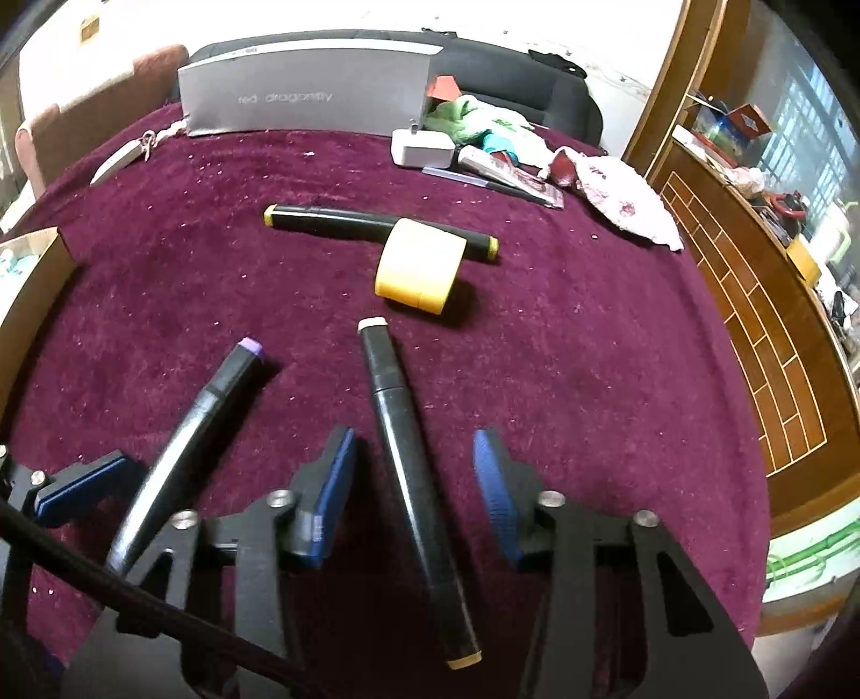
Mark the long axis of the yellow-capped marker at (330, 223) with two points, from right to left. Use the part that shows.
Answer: (397, 233) and (263, 216)
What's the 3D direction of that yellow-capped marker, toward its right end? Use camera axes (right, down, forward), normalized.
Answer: [0.98, 0.18, 0.11]
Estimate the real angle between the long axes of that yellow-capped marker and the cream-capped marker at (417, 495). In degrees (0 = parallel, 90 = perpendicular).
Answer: 69 degrees
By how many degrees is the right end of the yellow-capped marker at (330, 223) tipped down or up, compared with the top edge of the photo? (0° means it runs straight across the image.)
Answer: Down by 7 degrees
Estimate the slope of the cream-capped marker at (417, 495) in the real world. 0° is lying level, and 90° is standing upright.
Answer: 1 degree
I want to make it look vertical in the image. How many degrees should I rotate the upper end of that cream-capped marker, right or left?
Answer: Turn it right by 15 degrees
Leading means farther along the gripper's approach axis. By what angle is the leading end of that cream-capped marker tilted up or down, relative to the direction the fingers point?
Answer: Up by 44 degrees
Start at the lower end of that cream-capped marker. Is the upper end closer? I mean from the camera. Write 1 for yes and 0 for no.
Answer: 0
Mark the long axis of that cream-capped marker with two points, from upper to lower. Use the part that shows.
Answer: (373, 317) and (467, 666)
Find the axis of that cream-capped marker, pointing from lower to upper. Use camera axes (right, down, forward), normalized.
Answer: [-0.27, -0.82, 0.50]
